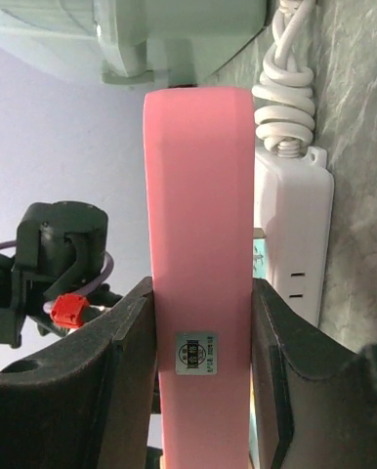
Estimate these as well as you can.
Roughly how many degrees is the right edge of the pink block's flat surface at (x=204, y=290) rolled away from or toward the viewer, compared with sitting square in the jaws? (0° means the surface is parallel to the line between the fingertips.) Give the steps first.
Normal (right, down, forward): [-0.08, 0.32, -0.95]
Line between the fingertips: [1.00, 0.00, -0.09]
Result: 1 degree away
